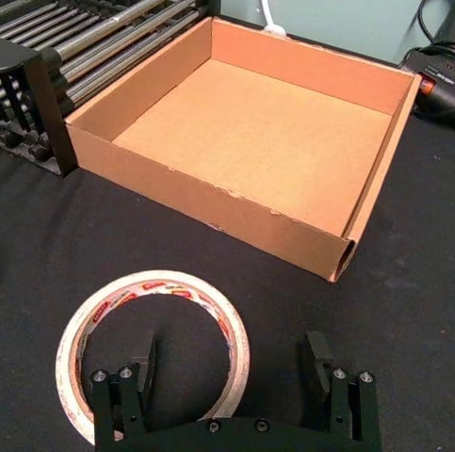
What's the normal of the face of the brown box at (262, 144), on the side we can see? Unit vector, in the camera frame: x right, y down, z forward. x=0.06, y=-0.63, z=-0.78
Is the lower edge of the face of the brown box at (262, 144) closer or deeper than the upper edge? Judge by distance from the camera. closer
